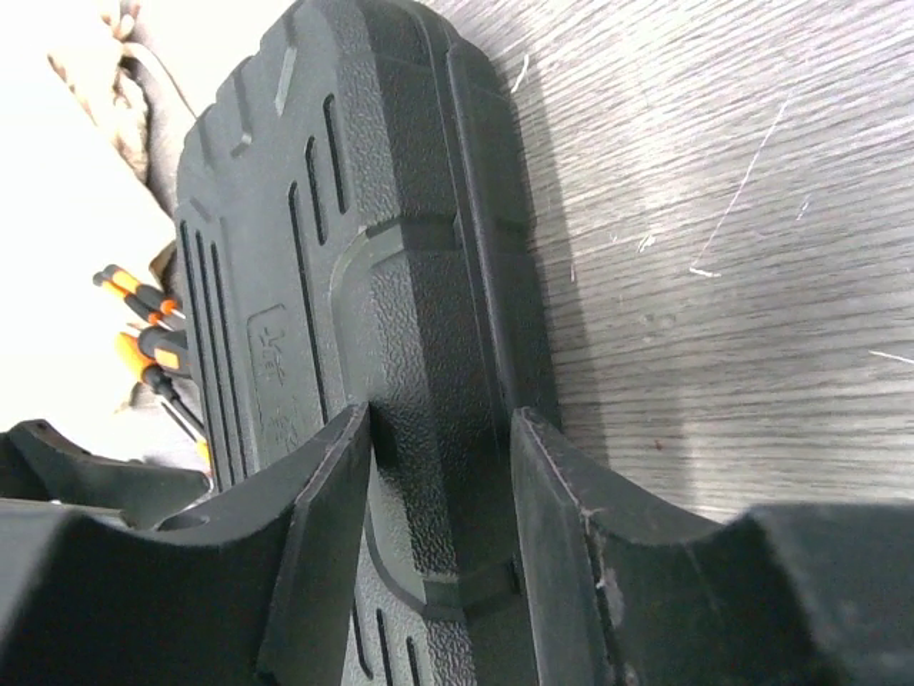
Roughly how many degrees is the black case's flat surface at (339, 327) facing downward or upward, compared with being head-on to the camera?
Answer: 6 degrees downward
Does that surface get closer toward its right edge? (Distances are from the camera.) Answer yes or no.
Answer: Yes
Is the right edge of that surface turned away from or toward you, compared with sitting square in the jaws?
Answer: Toward me
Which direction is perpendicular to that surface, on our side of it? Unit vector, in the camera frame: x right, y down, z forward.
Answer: (-0.70, 0.07, -0.71)
